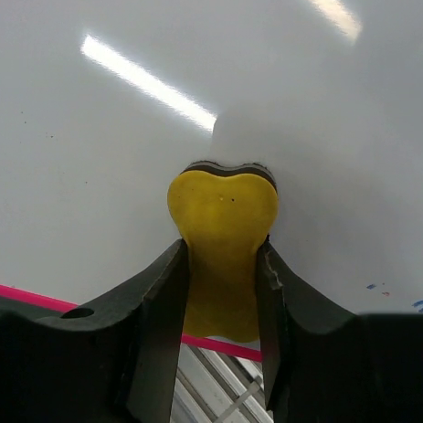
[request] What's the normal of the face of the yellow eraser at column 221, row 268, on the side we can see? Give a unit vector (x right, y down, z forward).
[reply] (-0.12, 0.43, -0.90)
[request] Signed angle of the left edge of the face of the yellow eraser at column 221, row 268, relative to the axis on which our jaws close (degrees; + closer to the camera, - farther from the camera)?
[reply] -2
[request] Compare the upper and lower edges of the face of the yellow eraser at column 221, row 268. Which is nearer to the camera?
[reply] Upper
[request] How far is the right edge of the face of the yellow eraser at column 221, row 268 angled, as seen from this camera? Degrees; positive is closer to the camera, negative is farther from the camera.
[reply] 6
